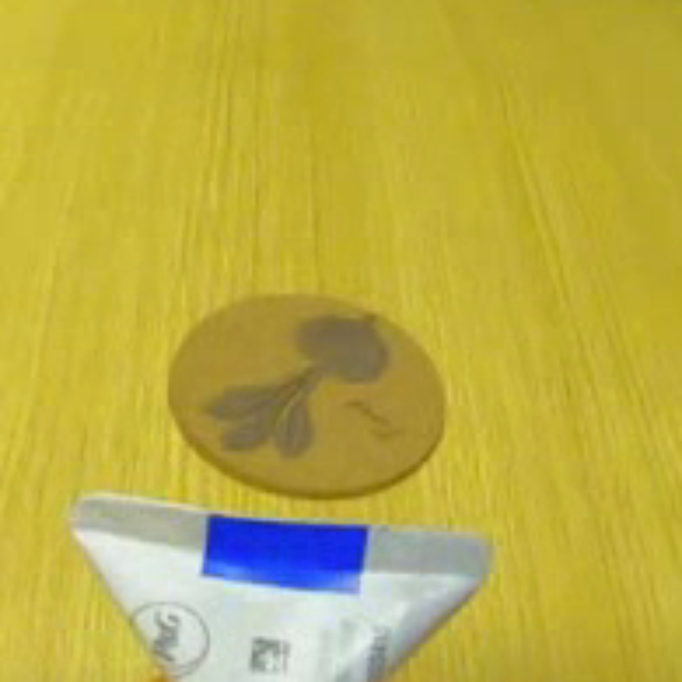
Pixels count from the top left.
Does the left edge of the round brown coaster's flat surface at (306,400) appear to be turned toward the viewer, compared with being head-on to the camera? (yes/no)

Yes.

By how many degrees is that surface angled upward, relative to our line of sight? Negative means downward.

39

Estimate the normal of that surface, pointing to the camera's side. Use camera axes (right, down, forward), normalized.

x=0.18, y=-0.67, z=-0.72

